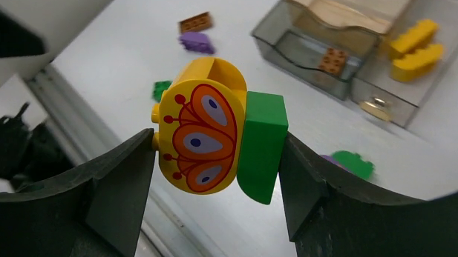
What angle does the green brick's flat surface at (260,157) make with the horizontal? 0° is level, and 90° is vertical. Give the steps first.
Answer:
Normal (right, down, forward): (-0.05, 0.51, -0.86)
Up: (-0.30, -0.35, -0.89)
Result: 53 degrees
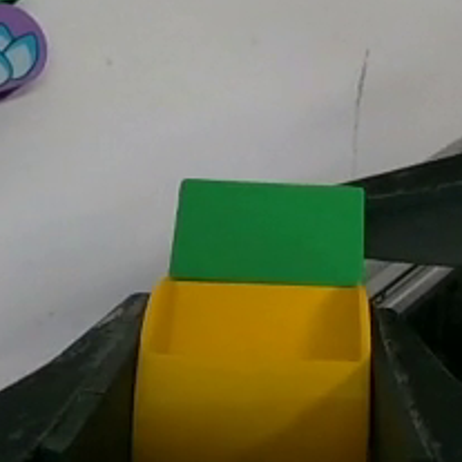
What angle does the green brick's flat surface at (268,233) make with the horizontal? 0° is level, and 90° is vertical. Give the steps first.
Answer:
Normal (right, down, forward): (-0.04, -0.48, -0.88)
Up: (0.56, -0.14, -0.82)
Result: 40 degrees
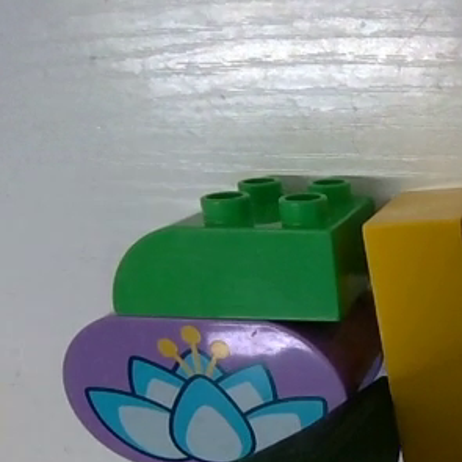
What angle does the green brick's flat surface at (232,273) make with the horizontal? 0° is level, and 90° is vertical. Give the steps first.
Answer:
Normal (right, down, forward): (-0.47, 0.20, -0.86)
Up: (-0.44, 0.26, -0.86)
Result: 4 degrees
